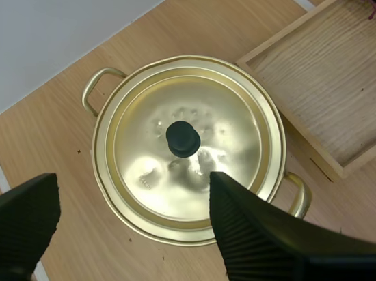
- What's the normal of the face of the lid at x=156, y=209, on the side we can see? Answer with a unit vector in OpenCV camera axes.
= x=-0.09, y=-0.21, z=-0.97
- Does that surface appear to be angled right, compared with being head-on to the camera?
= No.
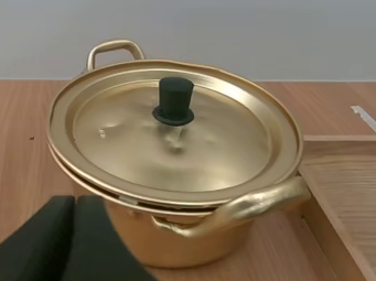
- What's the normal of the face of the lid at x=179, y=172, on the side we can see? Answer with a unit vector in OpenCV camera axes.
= x=0.11, y=-0.82, z=-0.57
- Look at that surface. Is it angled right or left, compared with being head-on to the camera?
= Right.
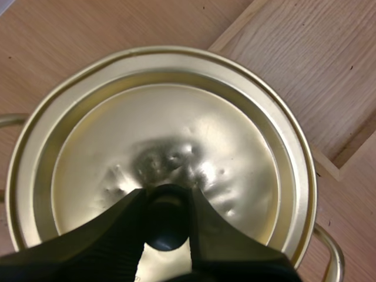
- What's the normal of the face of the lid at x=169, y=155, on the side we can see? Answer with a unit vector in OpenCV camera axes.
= x=0.03, y=0.08, z=-1.00
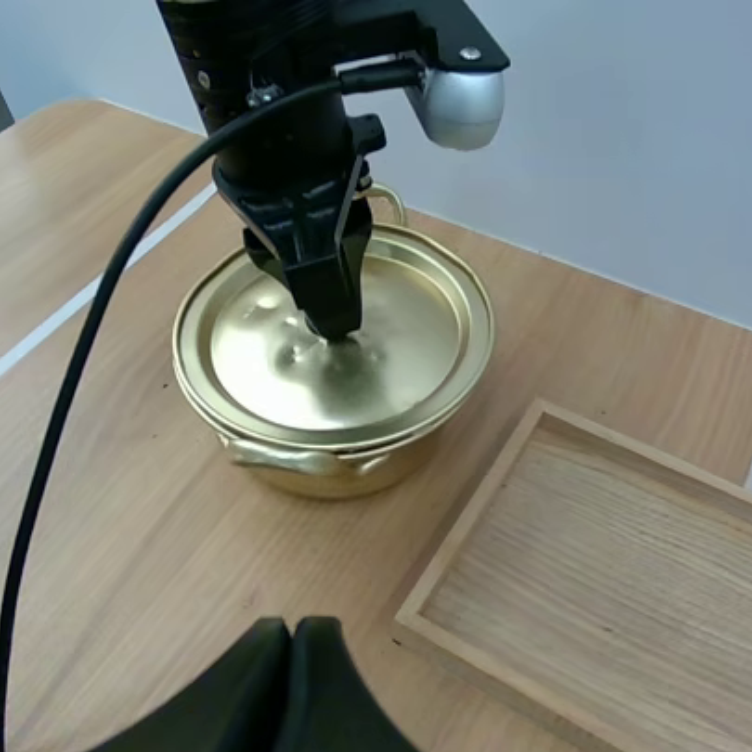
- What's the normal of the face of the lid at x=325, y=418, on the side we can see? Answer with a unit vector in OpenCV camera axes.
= x=-0.02, y=-0.68, z=-0.73
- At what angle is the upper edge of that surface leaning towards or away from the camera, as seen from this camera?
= 39 degrees away from the camera.
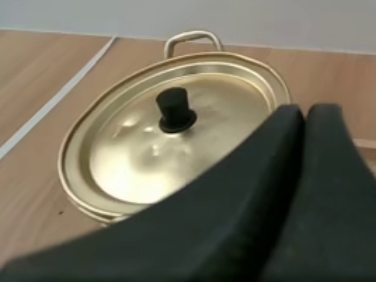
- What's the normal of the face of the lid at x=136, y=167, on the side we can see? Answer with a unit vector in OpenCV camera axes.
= x=-0.31, y=-0.72, z=-0.62
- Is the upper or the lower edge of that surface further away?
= The upper edge.
